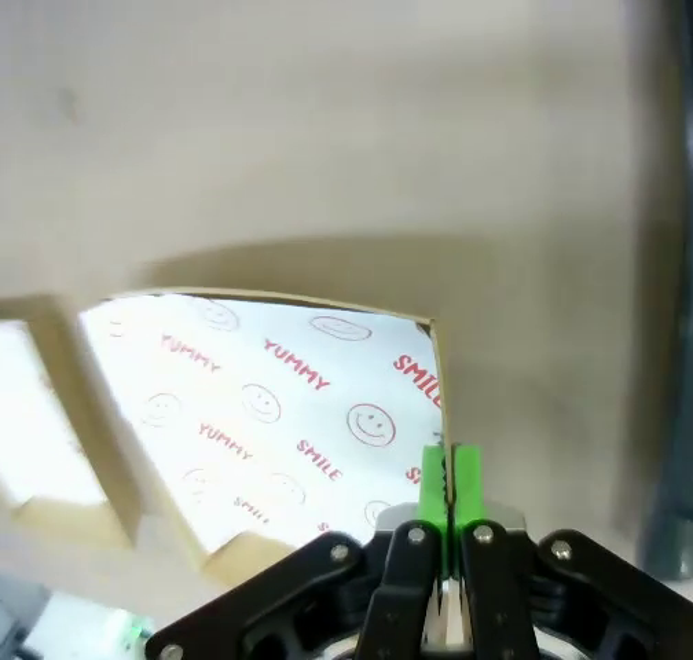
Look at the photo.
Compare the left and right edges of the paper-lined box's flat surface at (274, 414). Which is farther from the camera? left
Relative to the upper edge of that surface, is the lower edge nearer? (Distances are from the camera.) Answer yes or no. no
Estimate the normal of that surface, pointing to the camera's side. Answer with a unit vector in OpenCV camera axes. [-0.38, 0.47, -0.80]
